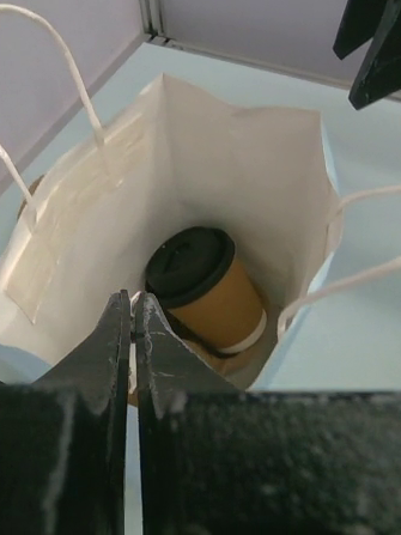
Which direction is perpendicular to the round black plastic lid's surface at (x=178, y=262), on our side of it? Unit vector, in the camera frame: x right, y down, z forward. x=-0.54, y=-0.57, z=-0.62
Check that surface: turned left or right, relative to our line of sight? left
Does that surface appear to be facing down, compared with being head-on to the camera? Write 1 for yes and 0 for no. 0
